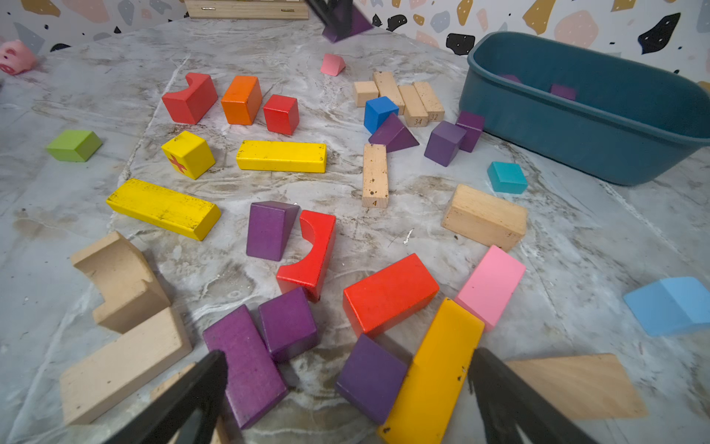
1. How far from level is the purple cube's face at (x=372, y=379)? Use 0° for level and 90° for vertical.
1 deg.
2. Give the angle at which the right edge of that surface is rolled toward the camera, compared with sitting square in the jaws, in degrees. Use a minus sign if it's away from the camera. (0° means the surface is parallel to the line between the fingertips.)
-2
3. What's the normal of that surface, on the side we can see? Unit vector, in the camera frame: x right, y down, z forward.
[0.05, -0.62, -0.79]
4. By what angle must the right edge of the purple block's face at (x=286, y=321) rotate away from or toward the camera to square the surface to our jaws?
Turn it toward the camera by 1 deg.
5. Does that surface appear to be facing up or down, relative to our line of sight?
Up.
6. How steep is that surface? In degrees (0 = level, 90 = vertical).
2 deg.
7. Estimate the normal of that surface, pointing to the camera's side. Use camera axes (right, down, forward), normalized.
[0.04, -0.59, -0.81]
